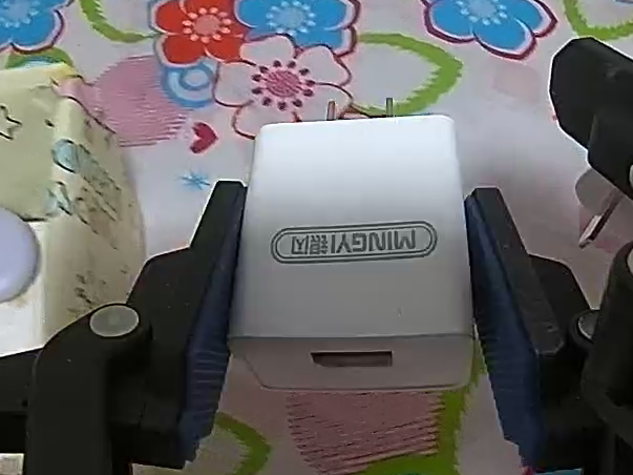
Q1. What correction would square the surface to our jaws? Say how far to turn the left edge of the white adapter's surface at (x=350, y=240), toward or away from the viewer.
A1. Turn it 7 degrees toward the viewer.

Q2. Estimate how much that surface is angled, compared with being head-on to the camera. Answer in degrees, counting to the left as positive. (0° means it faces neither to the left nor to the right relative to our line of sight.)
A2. 6

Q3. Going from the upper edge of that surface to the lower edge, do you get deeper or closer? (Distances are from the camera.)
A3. Closer.

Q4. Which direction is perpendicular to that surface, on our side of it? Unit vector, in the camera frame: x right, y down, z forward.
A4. (-0.14, -0.44, -0.88)

